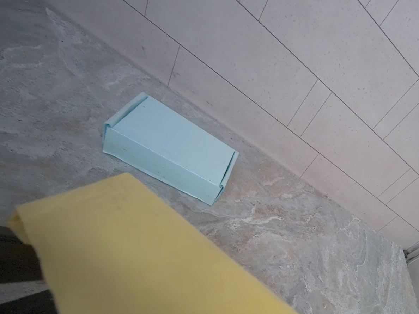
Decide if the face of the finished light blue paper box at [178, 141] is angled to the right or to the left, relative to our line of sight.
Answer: Right
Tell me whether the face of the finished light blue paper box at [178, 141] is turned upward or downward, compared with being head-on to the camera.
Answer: Up
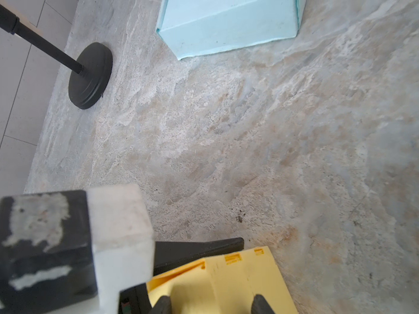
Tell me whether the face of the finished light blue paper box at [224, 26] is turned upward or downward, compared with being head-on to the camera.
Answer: Down
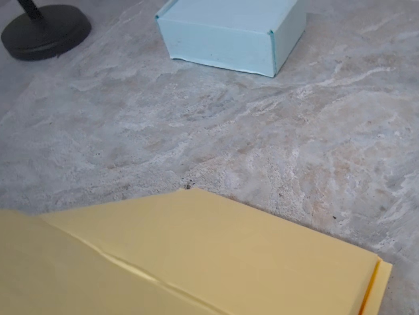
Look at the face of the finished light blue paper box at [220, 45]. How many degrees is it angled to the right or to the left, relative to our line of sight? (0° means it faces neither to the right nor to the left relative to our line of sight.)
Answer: Left by 34 degrees
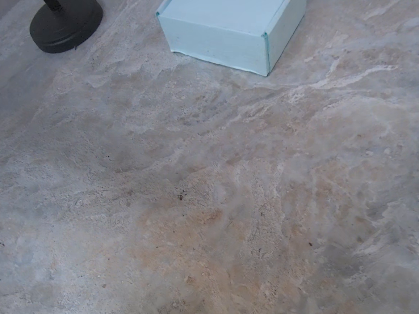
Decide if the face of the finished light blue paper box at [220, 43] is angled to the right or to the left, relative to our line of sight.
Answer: Left
